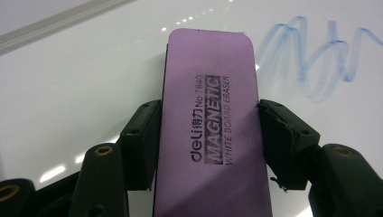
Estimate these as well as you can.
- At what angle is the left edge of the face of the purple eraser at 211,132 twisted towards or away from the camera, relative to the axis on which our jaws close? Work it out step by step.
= Normal (right, down, forward): (0.07, -0.36, -0.93)
Line between the fingertips: (1.00, 0.00, 0.00)
Result: 4° towards the camera
